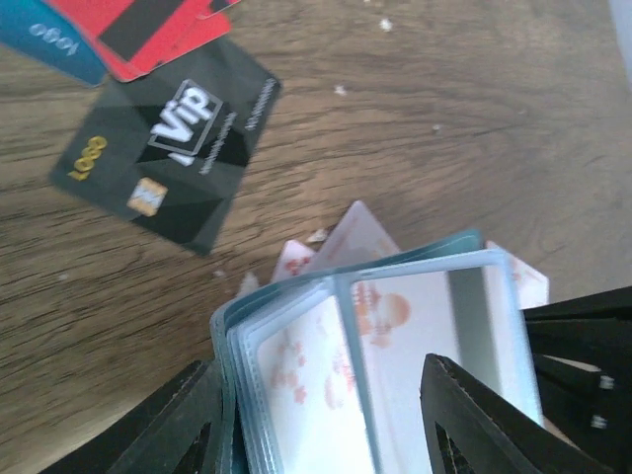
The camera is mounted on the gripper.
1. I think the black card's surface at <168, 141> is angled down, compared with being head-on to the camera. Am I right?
no
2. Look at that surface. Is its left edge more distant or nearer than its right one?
nearer
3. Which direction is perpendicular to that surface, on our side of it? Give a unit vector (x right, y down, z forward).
x=0.58, y=-0.14, z=-0.80
